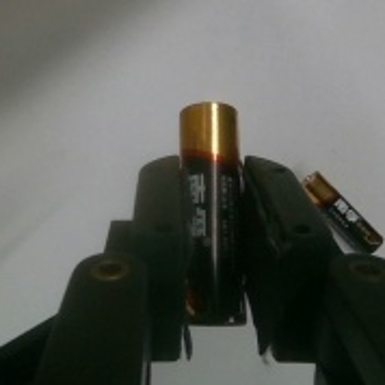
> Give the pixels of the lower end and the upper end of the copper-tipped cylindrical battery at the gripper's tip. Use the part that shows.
(216, 323) and (211, 102)
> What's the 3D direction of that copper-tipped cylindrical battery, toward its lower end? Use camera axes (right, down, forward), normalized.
(0.02, 1.00, -0.08)
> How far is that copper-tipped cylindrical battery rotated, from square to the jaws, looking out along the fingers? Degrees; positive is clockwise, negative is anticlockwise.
-1
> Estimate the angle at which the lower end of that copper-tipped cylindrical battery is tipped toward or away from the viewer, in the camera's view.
2 degrees toward
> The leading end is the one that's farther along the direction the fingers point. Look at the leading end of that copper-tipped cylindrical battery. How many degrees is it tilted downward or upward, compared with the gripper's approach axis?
64 degrees up
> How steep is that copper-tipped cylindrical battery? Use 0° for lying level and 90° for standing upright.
11 degrees
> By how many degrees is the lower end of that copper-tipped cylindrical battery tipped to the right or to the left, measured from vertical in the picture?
1 degree right
